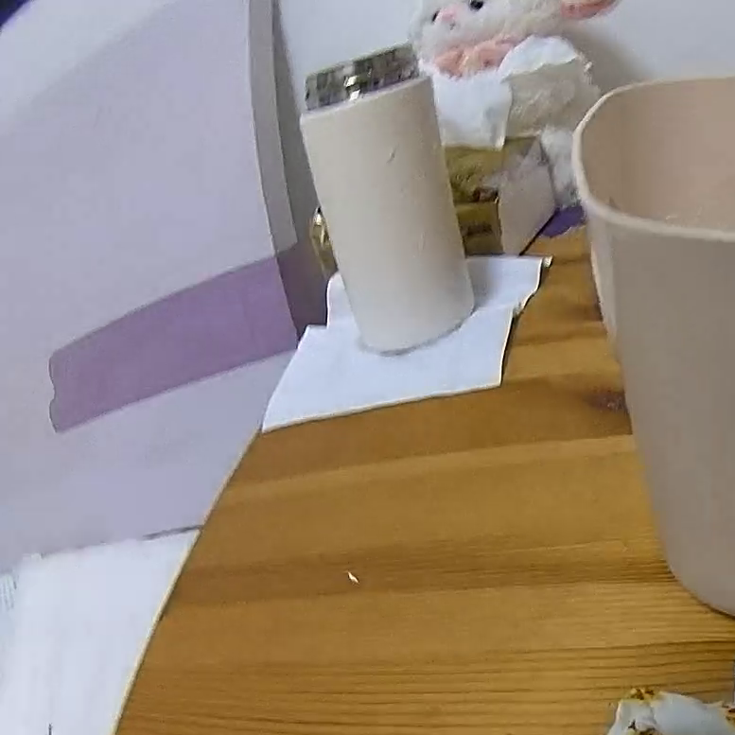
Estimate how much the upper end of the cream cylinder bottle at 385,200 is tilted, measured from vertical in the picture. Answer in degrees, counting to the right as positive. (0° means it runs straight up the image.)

-12

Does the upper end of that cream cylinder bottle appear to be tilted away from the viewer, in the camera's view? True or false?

False

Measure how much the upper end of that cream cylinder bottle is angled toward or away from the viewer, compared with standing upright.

1° toward

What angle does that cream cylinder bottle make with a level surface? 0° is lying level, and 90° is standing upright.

88°

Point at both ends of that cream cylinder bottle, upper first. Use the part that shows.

359,55 and 422,346

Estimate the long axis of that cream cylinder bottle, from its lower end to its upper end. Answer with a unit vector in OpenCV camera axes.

(-0.33, -0.83, -0.44)

